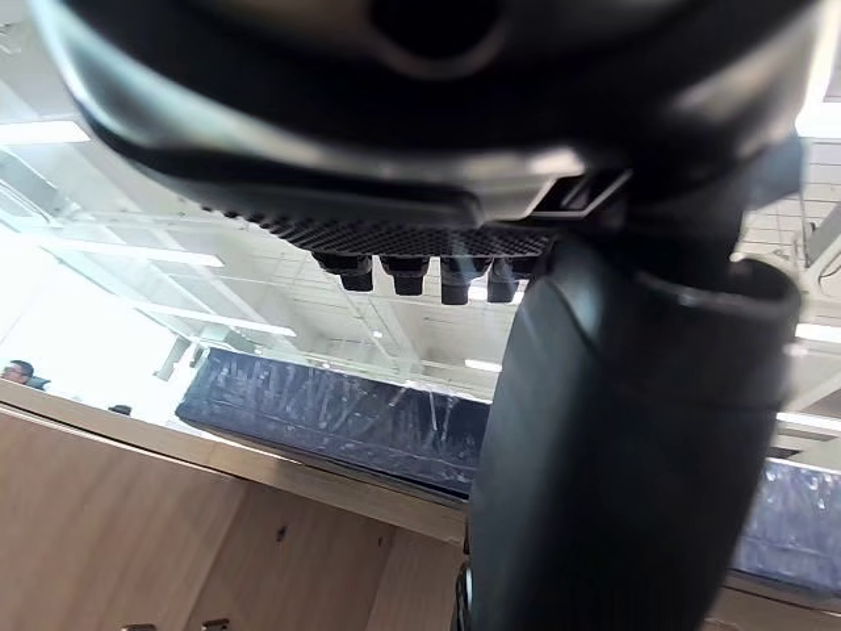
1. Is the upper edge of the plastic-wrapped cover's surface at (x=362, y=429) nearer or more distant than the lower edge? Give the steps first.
Normal (right, down, forward): x=-0.07, y=-0.63, z=-0.77
Result: More distant
